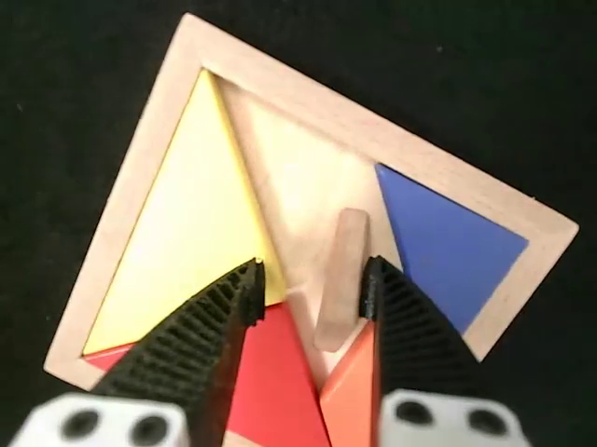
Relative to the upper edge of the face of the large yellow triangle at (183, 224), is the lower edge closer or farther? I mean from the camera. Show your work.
Normal (right, down, forward): x=-0.04, y=0.25, z=-0.97
Result: farther
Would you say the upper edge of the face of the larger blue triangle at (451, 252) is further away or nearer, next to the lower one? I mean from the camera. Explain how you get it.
Normal (right, down, forward): x=-0.04, y=0.25, z=-0.97
Result: nearer
